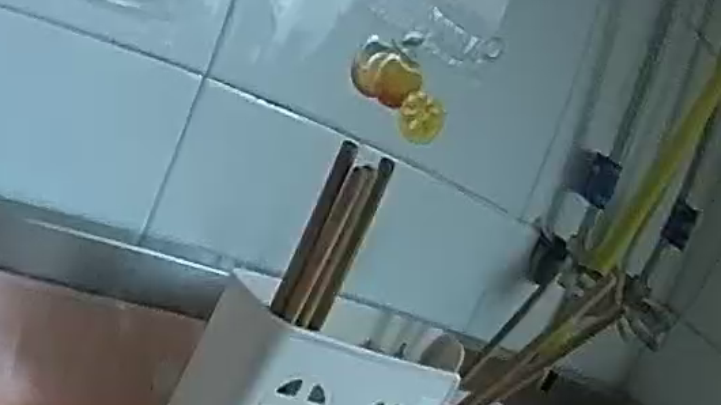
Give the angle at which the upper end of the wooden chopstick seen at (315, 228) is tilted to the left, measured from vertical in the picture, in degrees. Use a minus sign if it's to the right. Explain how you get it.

Ends: upper (350, 139); lower (277, 316)
Result: -22

